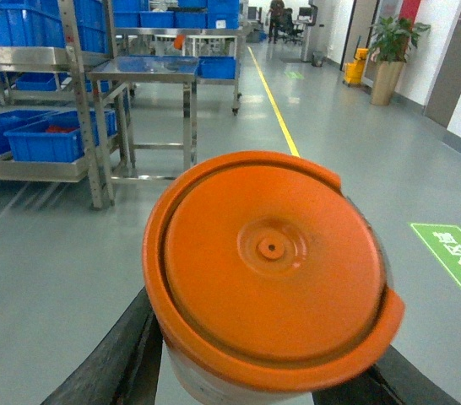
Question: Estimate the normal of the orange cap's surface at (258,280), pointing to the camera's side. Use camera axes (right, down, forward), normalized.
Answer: x=0.11, y=-0.26, z=-0.96

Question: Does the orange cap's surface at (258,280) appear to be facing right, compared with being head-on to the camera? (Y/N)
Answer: Y

